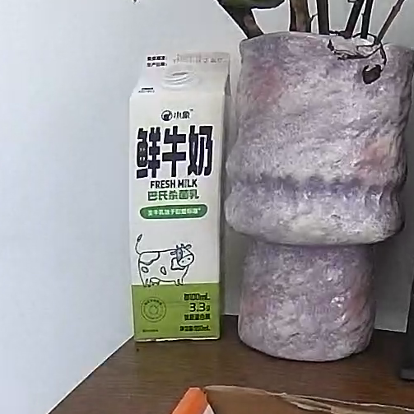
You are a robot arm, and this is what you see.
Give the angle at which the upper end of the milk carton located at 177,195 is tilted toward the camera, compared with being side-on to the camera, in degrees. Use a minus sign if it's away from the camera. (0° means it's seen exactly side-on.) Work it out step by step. Ends: upper 186,53; lower 176,340
Axis, lower to upper (right, down, forward): (0.01, -0.99, -0.15)
Result: 8
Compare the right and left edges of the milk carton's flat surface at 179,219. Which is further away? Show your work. Normal (right, down, forward): (-0.11, 0.15, -0.98)
Result: left
